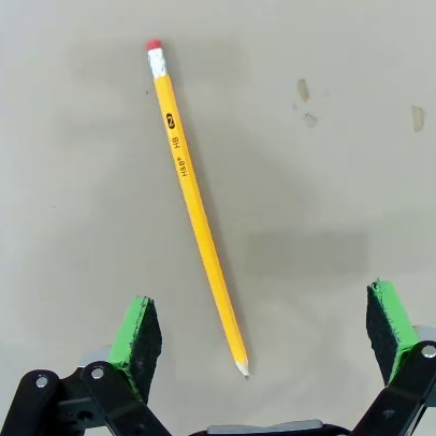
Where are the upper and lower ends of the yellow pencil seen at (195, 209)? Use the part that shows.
(152, 41) and (245, 376)
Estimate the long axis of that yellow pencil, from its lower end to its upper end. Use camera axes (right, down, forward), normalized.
[-0.25, -0.93, -0.26]
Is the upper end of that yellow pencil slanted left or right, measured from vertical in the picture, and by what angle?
left by 16 degrees
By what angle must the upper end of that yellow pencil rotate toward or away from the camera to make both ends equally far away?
turn it away from the camera by 16 degrees
